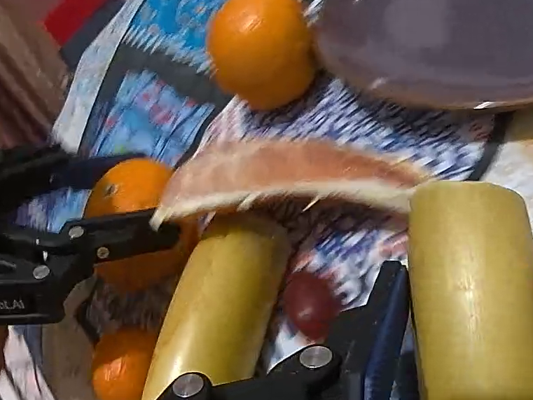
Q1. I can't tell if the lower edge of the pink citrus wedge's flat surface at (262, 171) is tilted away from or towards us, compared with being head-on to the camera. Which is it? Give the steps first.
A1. Normal (right, down, forward): (-0.21, -0.76, -0.62)
Result: Towards

